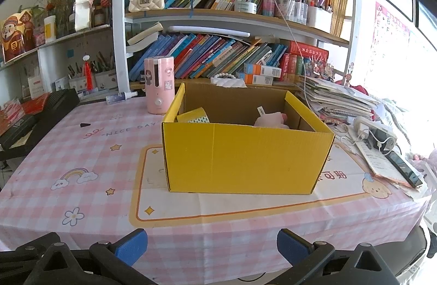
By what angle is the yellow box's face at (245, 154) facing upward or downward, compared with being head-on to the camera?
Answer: down by 35°
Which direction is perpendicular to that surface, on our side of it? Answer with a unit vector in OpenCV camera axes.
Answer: [0.04, 0.52, -0.86]
